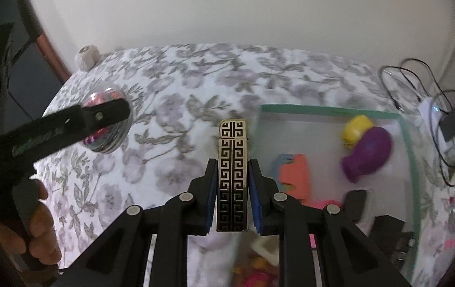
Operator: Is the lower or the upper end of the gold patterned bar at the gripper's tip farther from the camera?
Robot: upper
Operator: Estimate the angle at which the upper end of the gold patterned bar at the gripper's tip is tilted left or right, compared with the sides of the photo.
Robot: 1 deg left
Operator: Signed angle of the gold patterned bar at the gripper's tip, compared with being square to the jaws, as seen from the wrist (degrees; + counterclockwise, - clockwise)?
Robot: 1
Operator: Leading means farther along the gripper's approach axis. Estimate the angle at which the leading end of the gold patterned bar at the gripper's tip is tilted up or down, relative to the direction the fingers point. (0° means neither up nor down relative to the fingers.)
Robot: 48 deg up
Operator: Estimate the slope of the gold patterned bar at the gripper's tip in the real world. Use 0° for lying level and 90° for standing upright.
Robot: 9 deg
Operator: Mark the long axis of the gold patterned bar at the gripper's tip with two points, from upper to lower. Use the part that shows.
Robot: (231, 119) and (233, 231)
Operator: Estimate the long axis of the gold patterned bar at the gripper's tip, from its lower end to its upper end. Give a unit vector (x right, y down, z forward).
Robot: [-0.01, -0.94, 0.33]
